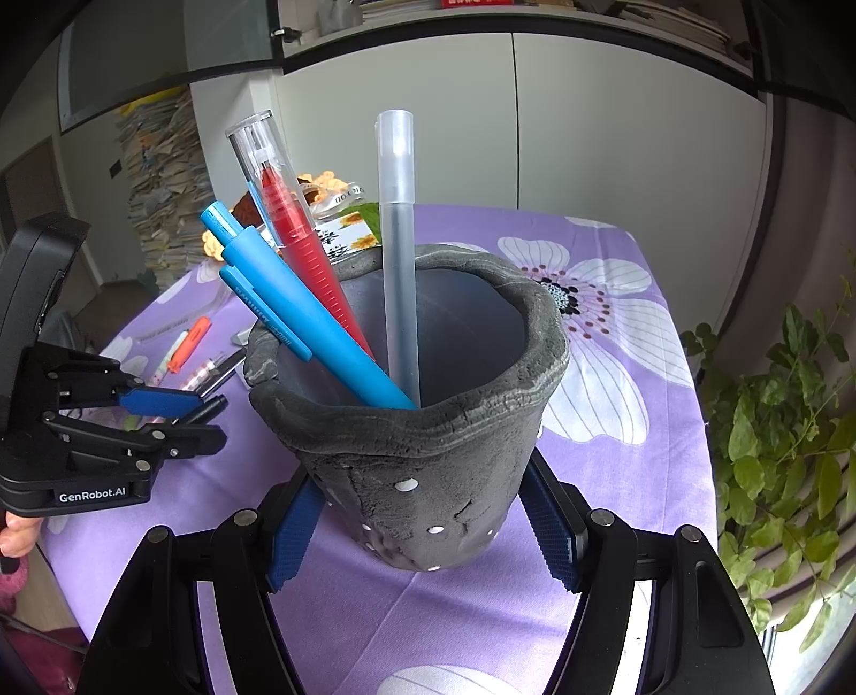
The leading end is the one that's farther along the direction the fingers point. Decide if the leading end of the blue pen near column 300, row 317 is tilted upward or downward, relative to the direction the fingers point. down
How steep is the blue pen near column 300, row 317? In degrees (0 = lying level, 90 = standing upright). 59°
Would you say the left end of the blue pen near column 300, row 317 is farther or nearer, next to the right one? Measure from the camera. nearer
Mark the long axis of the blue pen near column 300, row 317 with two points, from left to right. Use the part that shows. column 202, row 213 and column 406, row 417
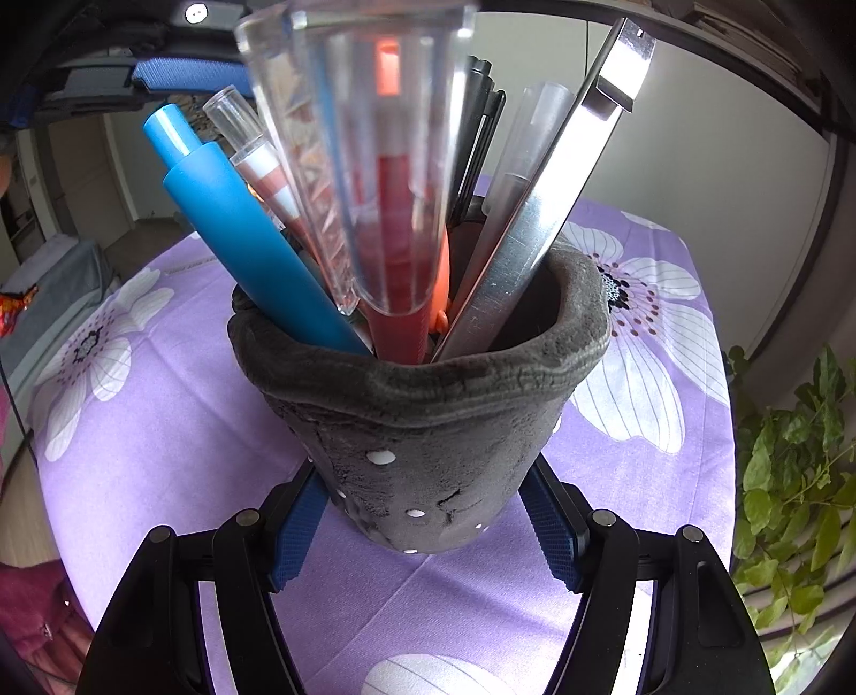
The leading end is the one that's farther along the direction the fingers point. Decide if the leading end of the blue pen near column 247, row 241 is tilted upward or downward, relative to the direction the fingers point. down
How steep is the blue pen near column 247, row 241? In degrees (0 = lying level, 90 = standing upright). 69°
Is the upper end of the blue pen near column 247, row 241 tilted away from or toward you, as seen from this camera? toward
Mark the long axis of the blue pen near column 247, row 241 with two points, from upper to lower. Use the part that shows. column 154, row 112 and column 353, row 369
